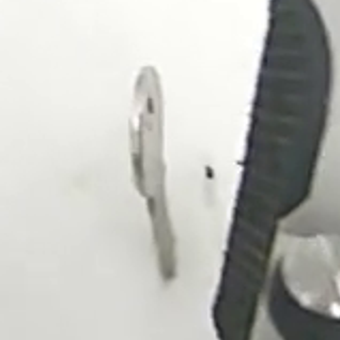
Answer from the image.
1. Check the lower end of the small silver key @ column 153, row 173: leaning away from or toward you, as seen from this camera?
toward me
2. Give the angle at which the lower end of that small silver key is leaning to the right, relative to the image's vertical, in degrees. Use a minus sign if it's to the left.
7
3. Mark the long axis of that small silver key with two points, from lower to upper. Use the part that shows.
column 167, row 283 and column 139, row 65
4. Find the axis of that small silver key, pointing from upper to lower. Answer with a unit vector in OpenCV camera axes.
[0.12, 0.97, -0.21]
